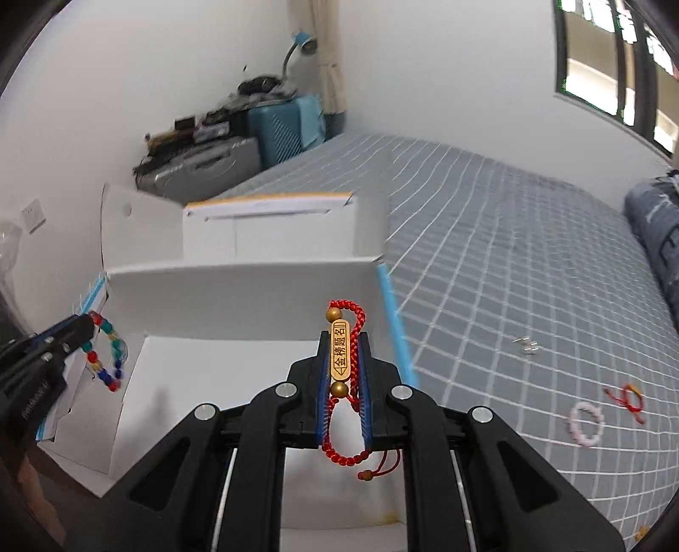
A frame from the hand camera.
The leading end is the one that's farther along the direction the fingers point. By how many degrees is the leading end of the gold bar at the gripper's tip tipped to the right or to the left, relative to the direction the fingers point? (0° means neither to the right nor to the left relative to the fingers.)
0°
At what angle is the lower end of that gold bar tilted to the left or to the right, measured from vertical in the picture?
1° to the left
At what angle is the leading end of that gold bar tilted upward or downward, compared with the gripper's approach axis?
21° upward
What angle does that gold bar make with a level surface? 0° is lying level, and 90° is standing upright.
3°
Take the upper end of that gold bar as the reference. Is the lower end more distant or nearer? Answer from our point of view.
Nearer
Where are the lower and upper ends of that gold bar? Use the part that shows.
[340, 381] and [341, 318]
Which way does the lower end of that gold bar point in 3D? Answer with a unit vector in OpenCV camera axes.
[-0.02, 0.59, -0.81]
